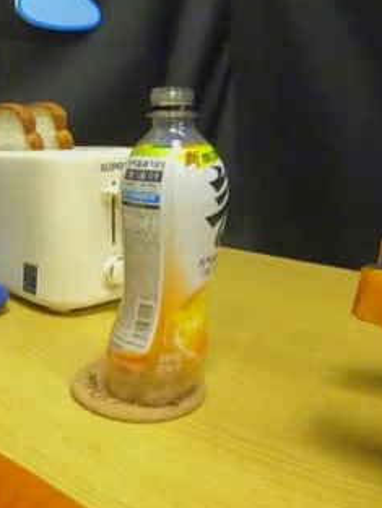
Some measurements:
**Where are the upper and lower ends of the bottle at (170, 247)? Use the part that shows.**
(169, 88) and (148, 405)

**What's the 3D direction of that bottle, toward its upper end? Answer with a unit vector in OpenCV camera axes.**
x=0.05, y=-0.99, z=-0.14

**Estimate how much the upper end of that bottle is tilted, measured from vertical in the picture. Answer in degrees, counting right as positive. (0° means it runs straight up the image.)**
4

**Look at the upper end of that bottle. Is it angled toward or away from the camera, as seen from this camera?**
toward the camera

